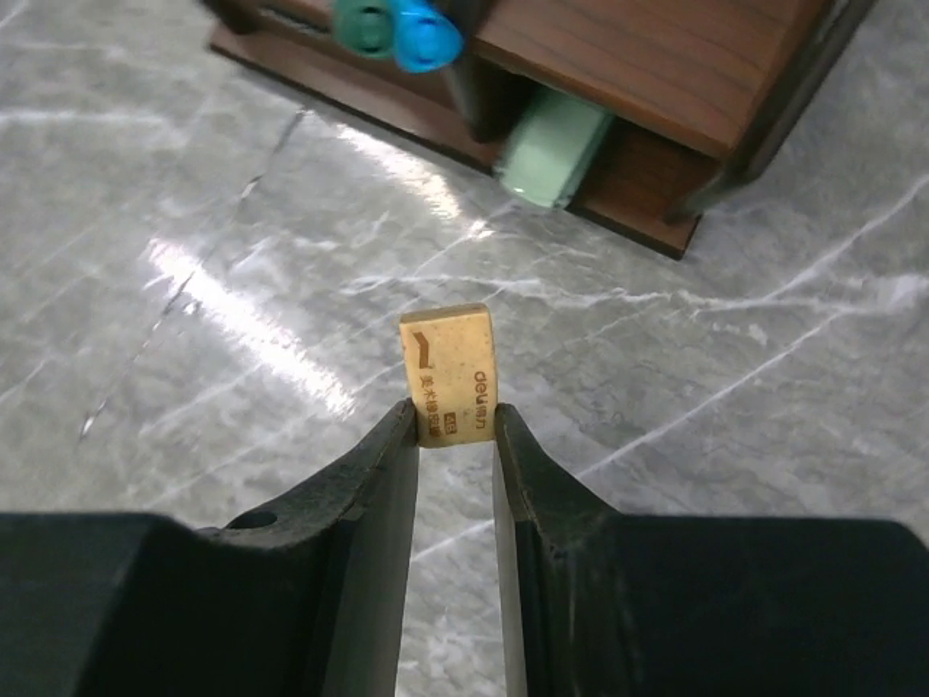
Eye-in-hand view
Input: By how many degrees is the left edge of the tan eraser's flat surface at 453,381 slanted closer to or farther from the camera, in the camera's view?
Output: 2 degrees closer
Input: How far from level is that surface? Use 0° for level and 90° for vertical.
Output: 14 degrees
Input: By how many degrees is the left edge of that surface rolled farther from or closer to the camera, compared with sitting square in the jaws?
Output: 5 degrees closer
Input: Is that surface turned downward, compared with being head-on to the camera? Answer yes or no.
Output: Yes
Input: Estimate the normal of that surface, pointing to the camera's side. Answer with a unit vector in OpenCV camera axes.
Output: x=0.05, y=0.23, z=-0.97
